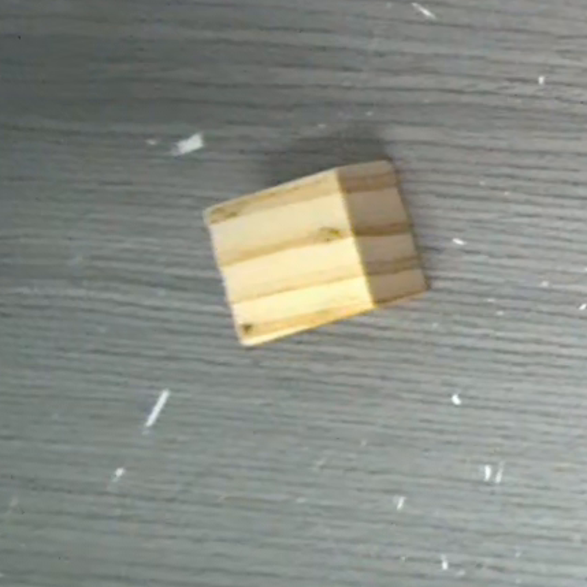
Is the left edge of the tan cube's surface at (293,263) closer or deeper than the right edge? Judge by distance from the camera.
deeper
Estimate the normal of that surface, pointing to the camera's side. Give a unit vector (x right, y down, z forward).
[-0.71, 0.18, -0.68]
